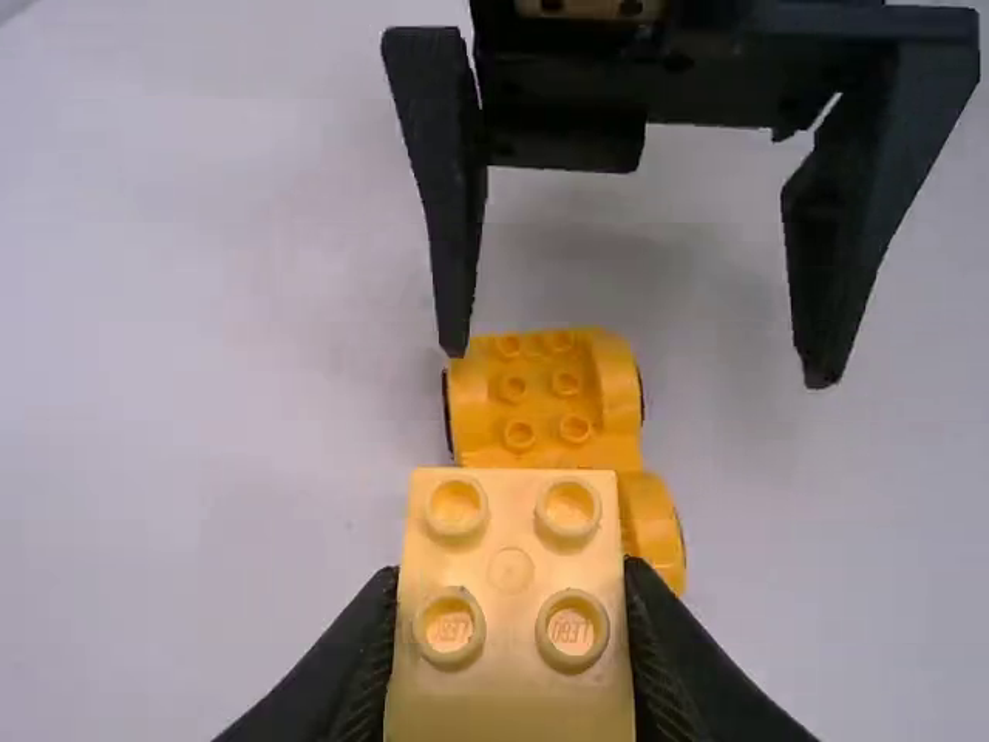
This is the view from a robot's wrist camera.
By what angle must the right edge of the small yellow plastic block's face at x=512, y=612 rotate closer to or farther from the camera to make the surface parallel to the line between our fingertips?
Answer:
turn it 2 degrees farther from the camera
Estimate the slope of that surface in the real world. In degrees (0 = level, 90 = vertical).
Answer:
6 degrees
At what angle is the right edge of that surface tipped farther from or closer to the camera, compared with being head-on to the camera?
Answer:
2 degrees closer to the camera
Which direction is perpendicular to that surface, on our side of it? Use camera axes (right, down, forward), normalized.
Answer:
[-0.05, -0.48, -0.87]
